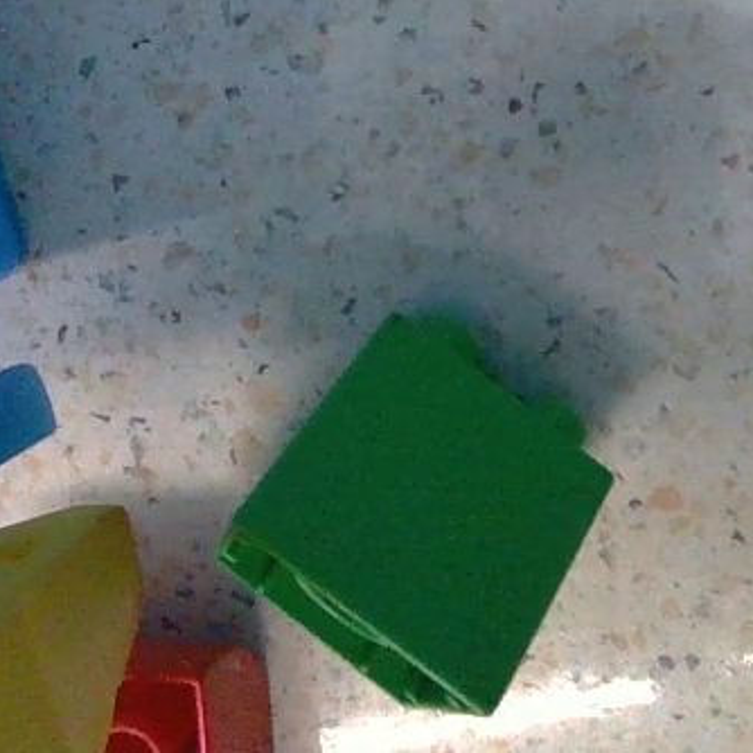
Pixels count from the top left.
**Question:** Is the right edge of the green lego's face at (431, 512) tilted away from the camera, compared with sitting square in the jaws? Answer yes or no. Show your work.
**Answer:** Normal (right, down, forward): [0.21, -0.22, -0.95]
Line between the fingertips: [1.00, 0.00, -0.10]
Result: Yes.

